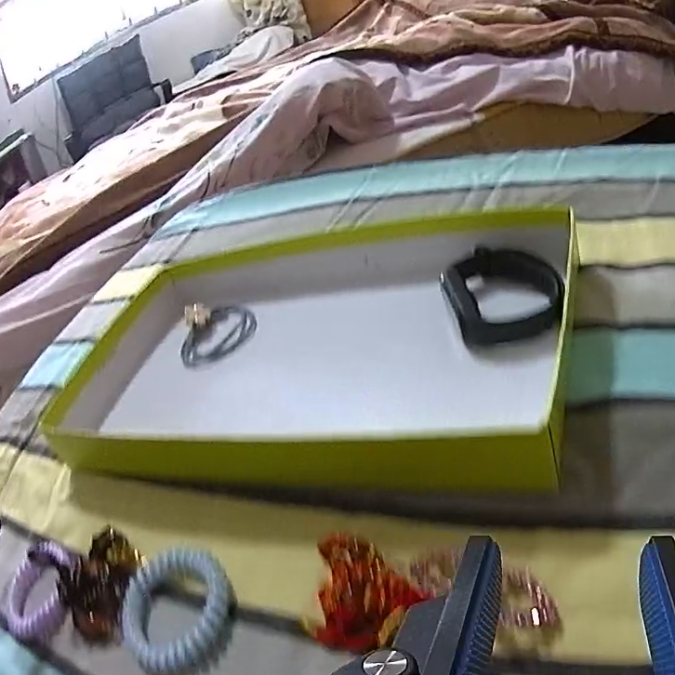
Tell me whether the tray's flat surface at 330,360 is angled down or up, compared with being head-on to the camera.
up
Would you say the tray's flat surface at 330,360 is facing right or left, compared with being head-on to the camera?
left
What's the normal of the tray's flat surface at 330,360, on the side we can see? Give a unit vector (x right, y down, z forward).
x=-0.35, y=-0.75, z=-0.56
